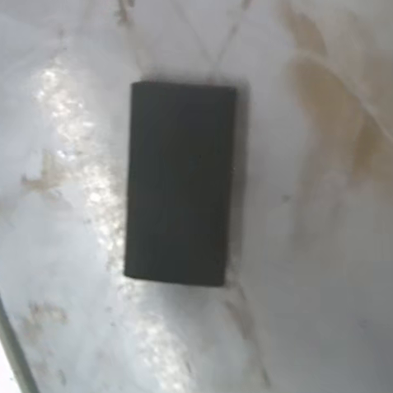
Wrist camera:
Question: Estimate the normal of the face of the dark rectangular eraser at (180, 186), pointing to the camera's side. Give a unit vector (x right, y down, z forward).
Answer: (-0.08, 0.24, -0.97)

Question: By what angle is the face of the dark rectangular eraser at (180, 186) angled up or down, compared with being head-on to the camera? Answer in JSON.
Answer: {"direction": "down", "degrees": 13}

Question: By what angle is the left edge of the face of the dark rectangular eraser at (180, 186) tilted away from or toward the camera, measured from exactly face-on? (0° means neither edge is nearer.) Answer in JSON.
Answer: {"direction": "away", "degrees": 6}

